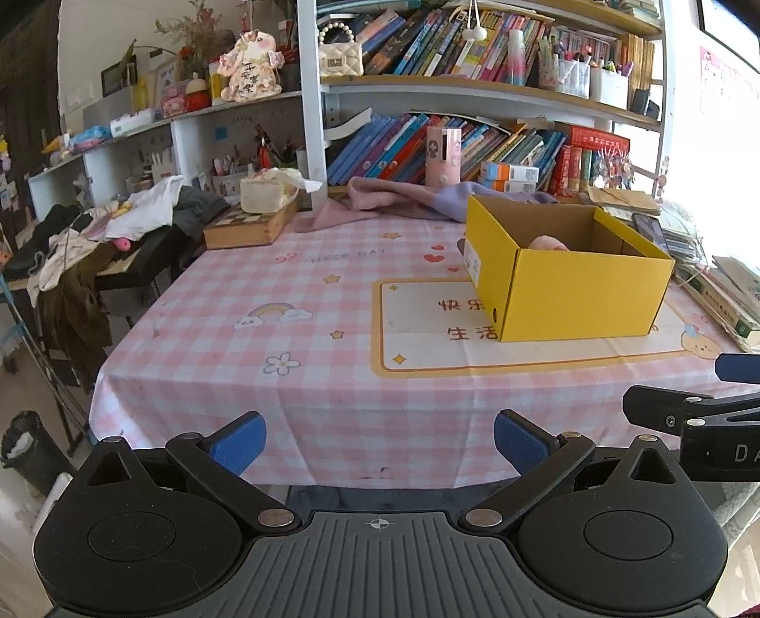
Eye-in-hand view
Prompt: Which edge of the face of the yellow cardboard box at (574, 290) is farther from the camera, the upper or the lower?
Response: lower

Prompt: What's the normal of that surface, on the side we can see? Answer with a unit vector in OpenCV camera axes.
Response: x=0.01, y=0.55, z=-0.83

